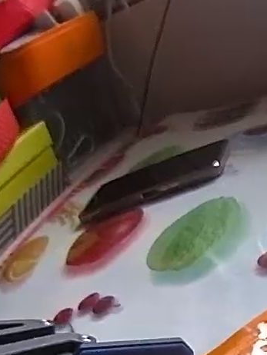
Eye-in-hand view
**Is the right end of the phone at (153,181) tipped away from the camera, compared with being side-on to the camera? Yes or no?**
No.

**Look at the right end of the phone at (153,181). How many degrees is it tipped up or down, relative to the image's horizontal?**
Up by 21 deg.

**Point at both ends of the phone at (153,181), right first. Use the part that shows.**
(231,153) and (77,214)

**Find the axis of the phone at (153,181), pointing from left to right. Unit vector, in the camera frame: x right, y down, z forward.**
(0.87, -0.31, -0.39)

